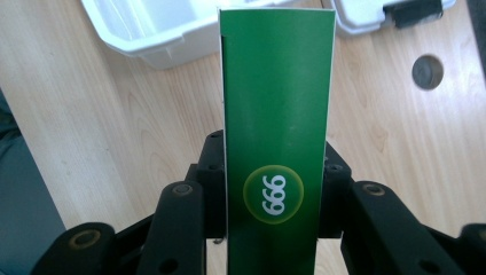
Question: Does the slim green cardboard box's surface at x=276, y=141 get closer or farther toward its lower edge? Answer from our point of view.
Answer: Farther

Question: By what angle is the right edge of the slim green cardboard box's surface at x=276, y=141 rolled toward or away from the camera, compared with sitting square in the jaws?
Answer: 0 deg

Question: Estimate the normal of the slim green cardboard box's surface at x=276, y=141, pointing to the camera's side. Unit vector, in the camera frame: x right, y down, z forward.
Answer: x=0.01, y=0.25, z=-0.97

